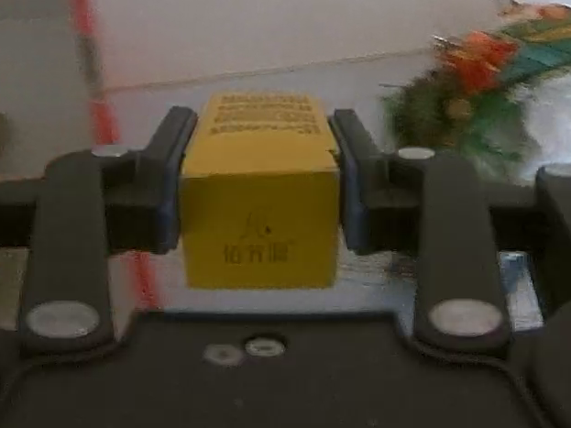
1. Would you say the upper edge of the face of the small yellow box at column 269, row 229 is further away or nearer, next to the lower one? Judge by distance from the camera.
nearer
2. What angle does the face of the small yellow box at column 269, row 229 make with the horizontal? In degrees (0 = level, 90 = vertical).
50 deg
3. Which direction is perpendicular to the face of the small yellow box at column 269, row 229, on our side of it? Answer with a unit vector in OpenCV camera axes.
x=0.03, y=0.48, z=-0.87
